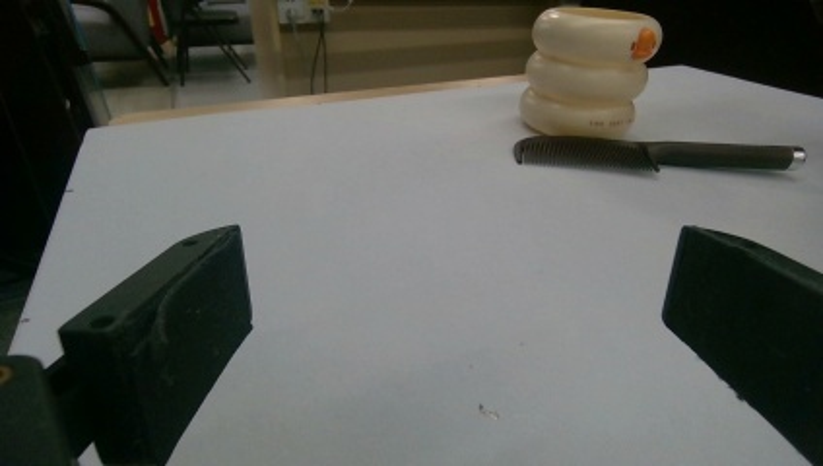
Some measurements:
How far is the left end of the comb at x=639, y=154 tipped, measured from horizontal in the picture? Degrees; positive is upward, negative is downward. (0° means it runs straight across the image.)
2
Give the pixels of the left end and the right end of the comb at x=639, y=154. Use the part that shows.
x=515, y=150 and x=804, y=159
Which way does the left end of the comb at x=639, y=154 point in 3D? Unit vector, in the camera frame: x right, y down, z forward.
[-0.99, -0.05, 0.10]
